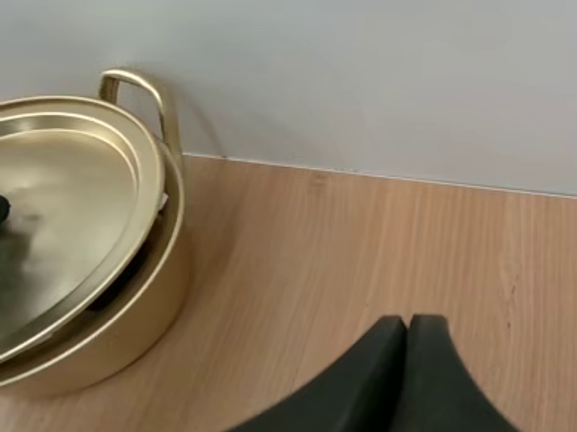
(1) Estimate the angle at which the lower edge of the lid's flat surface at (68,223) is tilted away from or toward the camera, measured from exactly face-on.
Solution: Toward by 39 deg.
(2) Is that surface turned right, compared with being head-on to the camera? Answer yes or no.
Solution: No.
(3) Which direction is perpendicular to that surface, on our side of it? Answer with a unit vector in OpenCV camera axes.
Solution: x=-0.17, y=-0.58, z=-0.80
